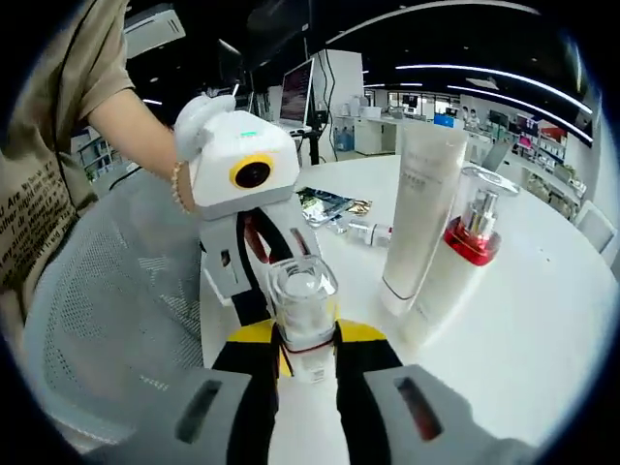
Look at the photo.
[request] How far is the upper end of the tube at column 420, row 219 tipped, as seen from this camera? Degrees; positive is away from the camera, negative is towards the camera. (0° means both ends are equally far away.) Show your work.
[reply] Ends: upper column 437, row 123; lower column 387, row 311
Axis, lower to upper (right, down, forward): (-0.01, -0.84, -0.54)
Result: -31
